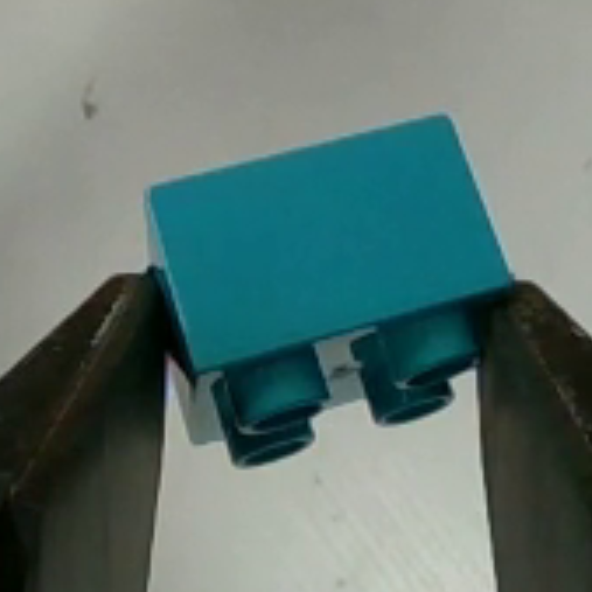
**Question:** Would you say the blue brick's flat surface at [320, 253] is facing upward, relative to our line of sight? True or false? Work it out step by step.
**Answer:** Normal (right, down, forward): x=0.02, y=-0.36, z=-0.93
Result: True

